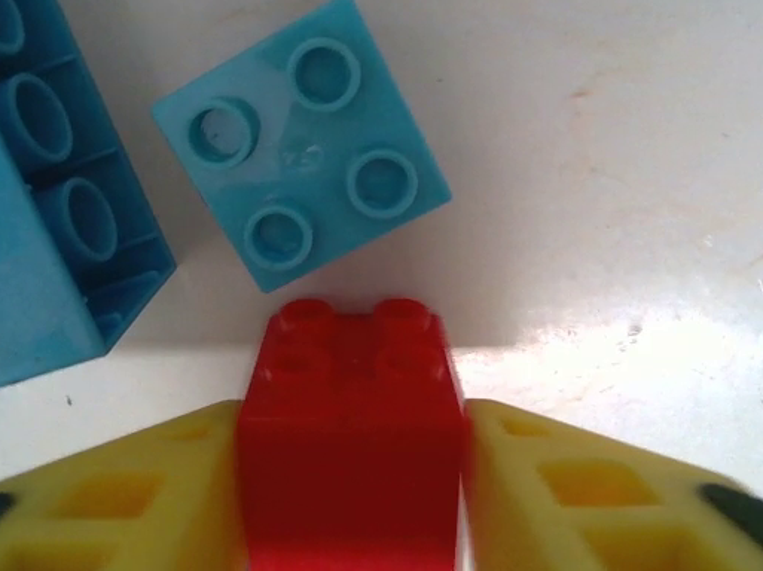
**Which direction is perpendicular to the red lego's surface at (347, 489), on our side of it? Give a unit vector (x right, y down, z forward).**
[0.04, 0.38, -0.92]

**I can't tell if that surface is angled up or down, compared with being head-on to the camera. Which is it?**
Down.

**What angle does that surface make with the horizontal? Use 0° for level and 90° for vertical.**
1°.

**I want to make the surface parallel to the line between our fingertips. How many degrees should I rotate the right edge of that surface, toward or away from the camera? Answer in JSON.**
{"turn": "none", "degrees": 0}

